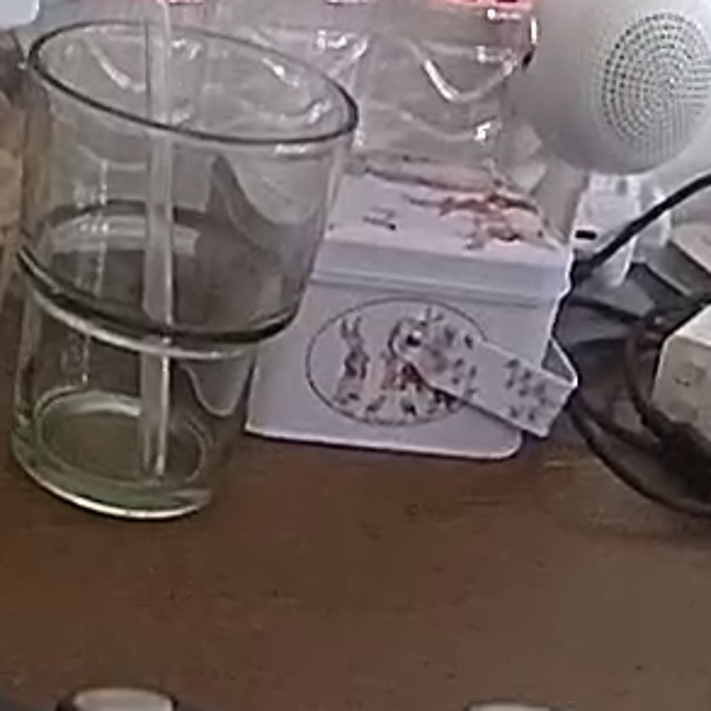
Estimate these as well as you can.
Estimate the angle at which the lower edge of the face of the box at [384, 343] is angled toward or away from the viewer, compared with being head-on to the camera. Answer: away by 26 degrees
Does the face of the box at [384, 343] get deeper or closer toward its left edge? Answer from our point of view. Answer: closer
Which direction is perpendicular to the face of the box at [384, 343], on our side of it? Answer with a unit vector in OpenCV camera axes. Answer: [0.29, 0.42, -0.86]
